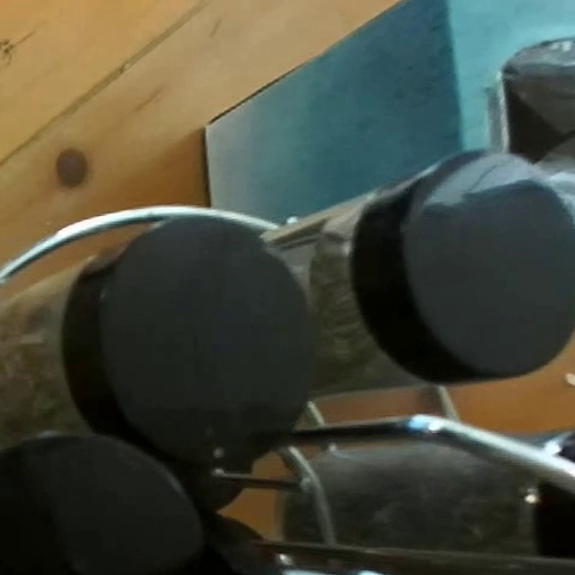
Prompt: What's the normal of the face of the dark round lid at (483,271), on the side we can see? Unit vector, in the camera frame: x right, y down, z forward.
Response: [0.60, -0.23, -0.76]

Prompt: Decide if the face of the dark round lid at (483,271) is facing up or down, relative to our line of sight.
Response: Up

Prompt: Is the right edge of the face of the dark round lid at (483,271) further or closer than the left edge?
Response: Further

